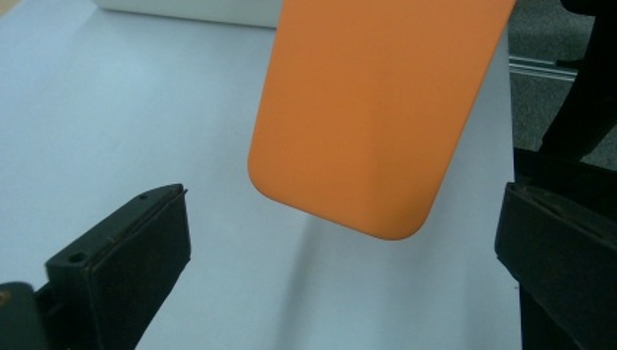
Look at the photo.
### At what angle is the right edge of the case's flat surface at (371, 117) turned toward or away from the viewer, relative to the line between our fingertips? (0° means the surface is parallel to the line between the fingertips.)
Toward by 14°.

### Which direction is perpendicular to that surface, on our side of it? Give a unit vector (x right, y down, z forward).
(-0.25, 0.20, -0.95)

